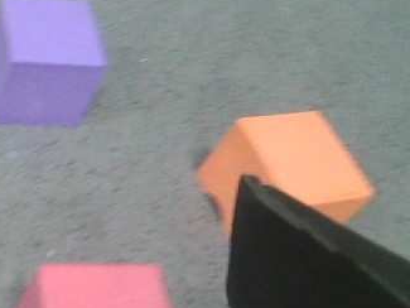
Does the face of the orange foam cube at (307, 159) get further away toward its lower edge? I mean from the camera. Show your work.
Normal (right, down, forward): x=0.42, y=-0.59, z=-0.69
Result: Nope

